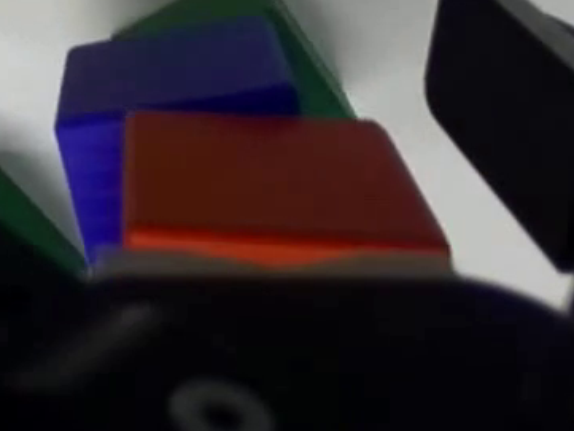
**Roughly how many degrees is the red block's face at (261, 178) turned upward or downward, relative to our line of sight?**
63° upward.

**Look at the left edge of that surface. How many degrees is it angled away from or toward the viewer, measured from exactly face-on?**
7° toward the viewer.

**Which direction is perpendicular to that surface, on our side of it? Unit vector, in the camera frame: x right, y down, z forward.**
x=0.06, y=-0.88, z=-0.47

